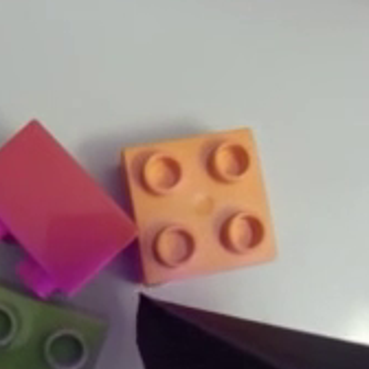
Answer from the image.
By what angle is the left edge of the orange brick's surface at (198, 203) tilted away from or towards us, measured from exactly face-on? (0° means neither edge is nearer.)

11° towards

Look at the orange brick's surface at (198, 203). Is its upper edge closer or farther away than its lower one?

Farther away

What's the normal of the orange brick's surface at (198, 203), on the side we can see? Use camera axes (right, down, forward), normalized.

[0.16, -0.18, -0.97]

